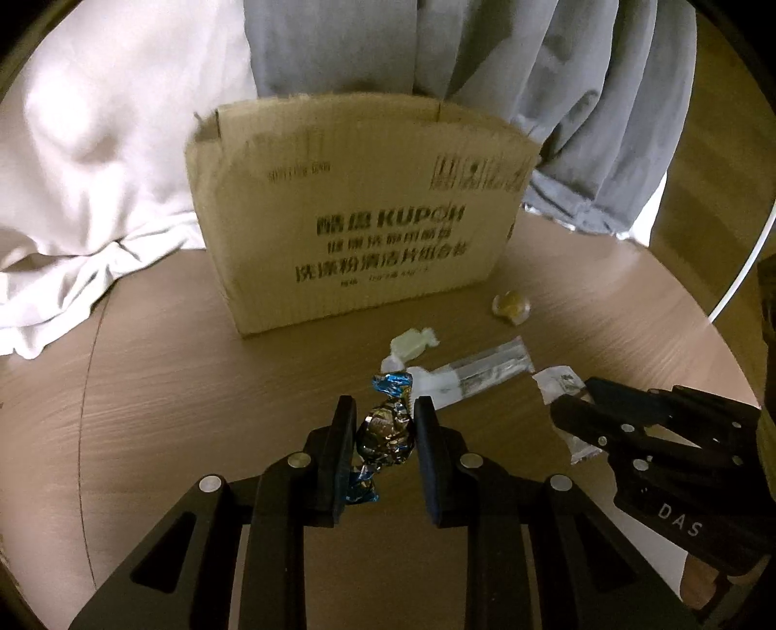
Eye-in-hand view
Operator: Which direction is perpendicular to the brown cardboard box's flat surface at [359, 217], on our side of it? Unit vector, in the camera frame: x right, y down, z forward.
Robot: (0.37, 0.74, -0.56)
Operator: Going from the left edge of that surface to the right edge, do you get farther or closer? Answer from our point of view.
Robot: farther
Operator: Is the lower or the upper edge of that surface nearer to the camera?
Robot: upper
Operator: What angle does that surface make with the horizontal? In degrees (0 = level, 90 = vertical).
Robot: 87 degrees
